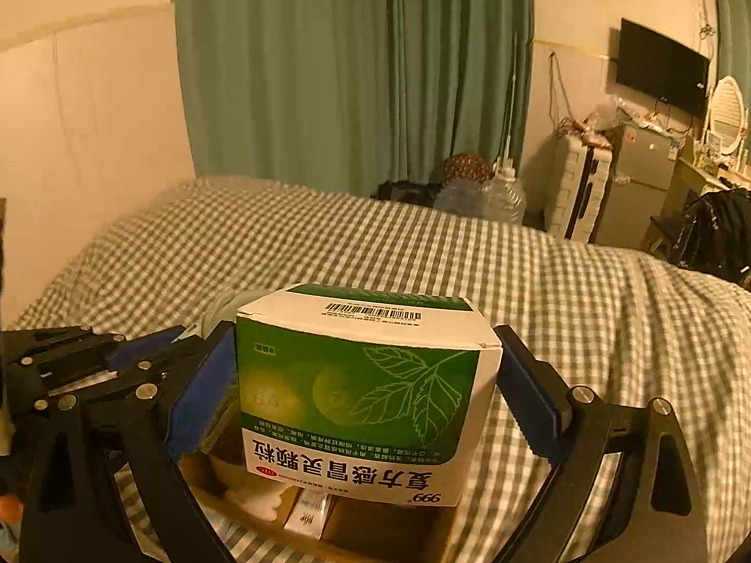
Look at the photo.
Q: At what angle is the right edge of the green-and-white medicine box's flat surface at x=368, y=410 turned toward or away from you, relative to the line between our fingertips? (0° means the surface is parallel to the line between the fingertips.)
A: 8 deg toward
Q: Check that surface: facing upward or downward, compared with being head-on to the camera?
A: down
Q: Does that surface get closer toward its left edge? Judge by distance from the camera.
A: no
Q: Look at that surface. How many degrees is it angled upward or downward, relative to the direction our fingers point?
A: 16 deg up
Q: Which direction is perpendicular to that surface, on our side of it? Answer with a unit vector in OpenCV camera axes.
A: (-0.10, 0.11, -0.99)
